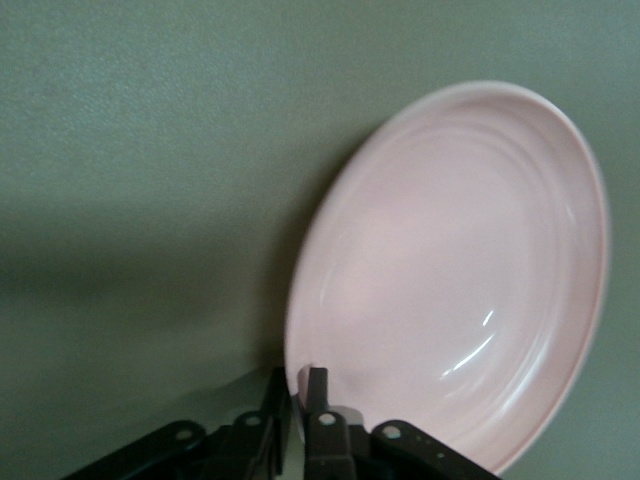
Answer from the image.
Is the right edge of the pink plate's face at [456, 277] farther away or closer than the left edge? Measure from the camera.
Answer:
Farther away
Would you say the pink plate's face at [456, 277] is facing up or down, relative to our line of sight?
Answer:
Down
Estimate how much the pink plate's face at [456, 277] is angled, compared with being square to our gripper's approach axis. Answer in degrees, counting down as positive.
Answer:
6
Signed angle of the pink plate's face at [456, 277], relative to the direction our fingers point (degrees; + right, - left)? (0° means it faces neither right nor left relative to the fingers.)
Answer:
24
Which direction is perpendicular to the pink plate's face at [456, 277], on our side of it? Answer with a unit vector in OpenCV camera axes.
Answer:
[0.40, 0.15, -0.90]
